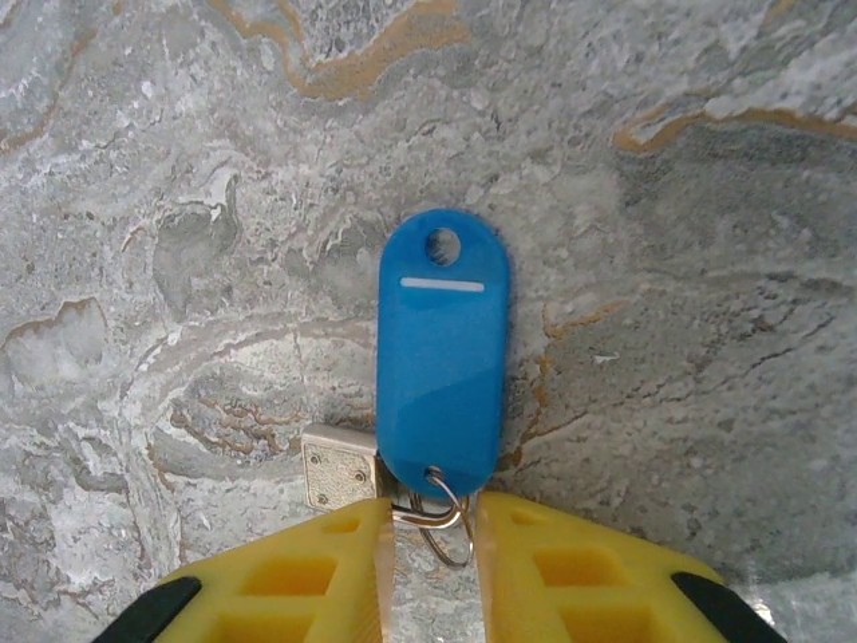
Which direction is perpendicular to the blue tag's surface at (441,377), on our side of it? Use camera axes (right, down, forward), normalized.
(-0.31, 0.21, -0.93)
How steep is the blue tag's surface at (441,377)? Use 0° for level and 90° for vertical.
8 degrees
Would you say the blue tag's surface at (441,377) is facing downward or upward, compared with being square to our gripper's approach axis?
upward
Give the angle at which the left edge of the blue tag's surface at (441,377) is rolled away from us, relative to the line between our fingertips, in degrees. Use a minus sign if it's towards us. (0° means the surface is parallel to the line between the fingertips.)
18
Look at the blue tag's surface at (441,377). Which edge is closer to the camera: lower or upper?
the upper edge
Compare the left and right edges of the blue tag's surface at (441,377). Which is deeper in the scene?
the left edge
